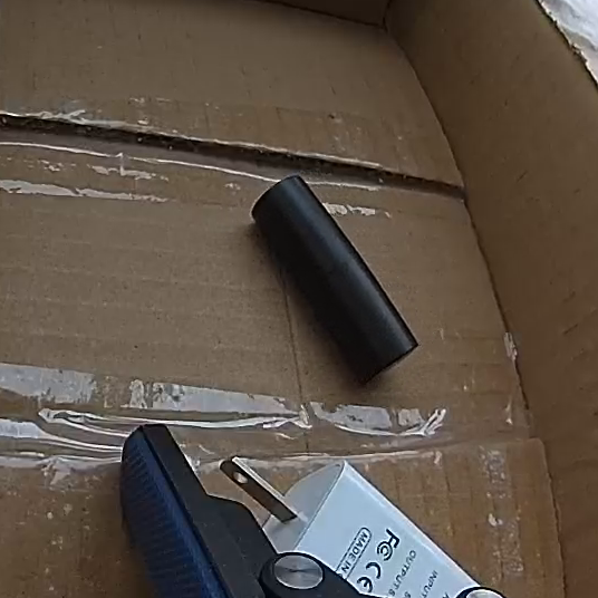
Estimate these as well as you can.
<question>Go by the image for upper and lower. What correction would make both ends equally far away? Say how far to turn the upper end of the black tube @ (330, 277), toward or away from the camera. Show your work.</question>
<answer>Ends: upper (266, 189); lower (390, 369)
Axis, lower to upper (right, down, forward): [-0.57, -0.80, 0.18]
Result: Turn it toward the camera by 11 degrees.</answer>
